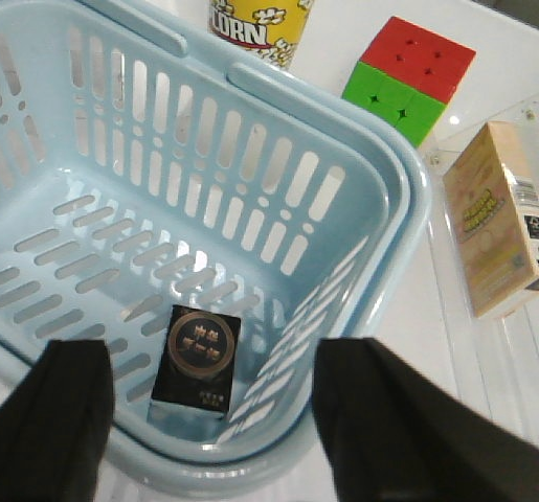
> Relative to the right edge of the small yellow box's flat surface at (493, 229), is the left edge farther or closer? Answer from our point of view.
farther
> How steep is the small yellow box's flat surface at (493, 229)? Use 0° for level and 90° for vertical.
89 deg
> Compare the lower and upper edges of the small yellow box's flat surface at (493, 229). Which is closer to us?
lower
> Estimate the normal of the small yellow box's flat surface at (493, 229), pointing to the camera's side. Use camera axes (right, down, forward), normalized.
[-0.98, -0.10, -0.19]
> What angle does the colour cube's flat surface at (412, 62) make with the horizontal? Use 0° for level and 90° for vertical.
1 deg
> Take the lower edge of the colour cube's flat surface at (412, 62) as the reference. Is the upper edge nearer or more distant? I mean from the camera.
more distant
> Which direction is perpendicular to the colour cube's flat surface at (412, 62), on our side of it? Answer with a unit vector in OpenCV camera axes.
[0.20, -0.48, -0.85]
